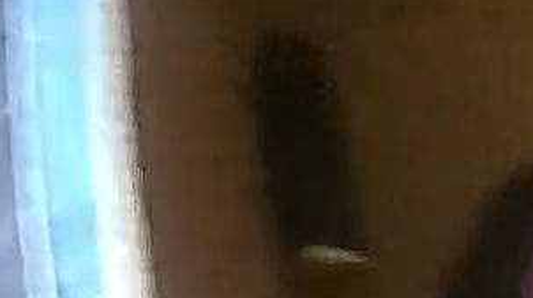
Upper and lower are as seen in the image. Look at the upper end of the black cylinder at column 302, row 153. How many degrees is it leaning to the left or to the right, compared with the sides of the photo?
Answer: 10 deg left
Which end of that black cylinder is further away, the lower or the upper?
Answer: Upper
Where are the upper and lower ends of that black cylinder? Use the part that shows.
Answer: column 283, row 32 and column 324, row 274
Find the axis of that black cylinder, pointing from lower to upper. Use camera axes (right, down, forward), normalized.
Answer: x=-0.12, y=-0.76, z=0.64
